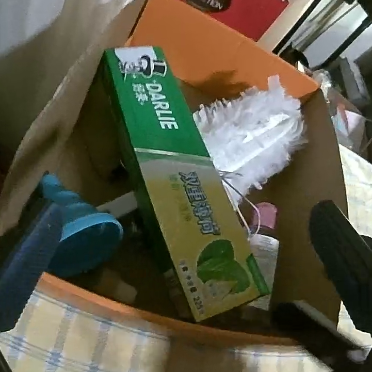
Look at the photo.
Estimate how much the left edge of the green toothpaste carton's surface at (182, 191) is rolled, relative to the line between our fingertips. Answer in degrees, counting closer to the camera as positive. 16
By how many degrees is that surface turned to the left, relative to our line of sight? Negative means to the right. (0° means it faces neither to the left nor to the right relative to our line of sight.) -18
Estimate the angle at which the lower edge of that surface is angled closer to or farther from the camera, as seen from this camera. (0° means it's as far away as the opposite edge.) 26° closer to the camera.
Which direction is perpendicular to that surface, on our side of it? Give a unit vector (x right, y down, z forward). x=0.29, y=-0.43, z=-0.85
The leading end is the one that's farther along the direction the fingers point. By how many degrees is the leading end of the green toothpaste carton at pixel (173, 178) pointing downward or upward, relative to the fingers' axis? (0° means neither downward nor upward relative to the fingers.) 41° upward.
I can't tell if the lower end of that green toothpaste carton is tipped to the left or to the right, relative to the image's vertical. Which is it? To the right.
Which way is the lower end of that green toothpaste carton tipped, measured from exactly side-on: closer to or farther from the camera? Closer to the camera.
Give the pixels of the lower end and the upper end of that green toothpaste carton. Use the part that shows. (224, 311) and (126, 43)
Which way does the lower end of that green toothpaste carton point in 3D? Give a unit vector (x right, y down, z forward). x=0.33, y=0.88, z=-0.33
